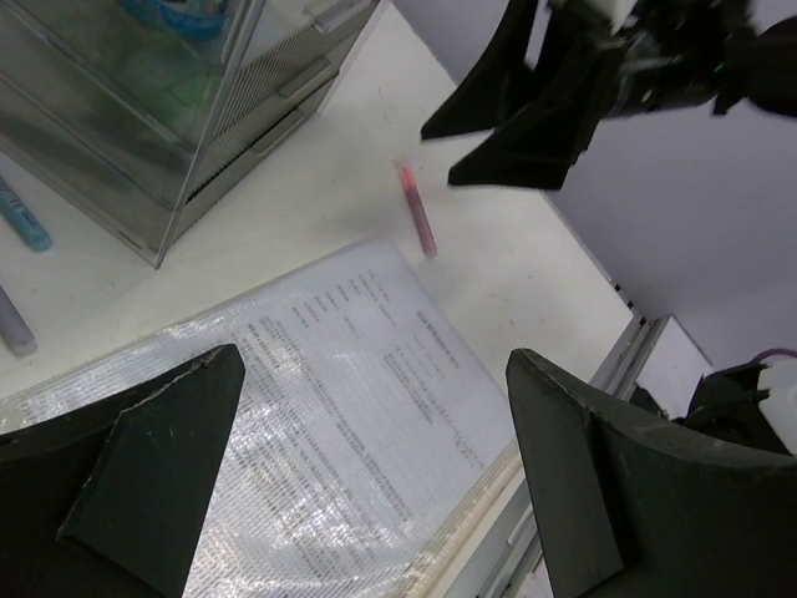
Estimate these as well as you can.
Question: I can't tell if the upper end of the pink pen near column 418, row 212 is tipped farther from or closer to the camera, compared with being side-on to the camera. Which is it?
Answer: Farther from the camera

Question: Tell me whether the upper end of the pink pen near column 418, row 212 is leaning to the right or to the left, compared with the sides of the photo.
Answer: To the left

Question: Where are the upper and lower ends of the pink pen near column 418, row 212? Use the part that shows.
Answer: column 403, row 164 and column 432, row 258

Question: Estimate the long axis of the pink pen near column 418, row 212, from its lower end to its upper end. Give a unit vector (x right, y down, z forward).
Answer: (-0.25, -0.89, 0.37)

